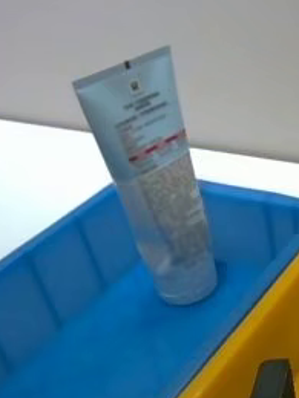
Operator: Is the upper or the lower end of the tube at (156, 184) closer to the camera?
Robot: upper
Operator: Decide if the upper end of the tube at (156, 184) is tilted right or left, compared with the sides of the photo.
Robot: left
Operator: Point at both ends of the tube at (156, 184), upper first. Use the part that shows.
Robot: (114, 55) and (195, 301)
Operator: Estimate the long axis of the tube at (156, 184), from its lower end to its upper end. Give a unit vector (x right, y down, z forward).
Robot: (-0.26, -0.90, -0.35)
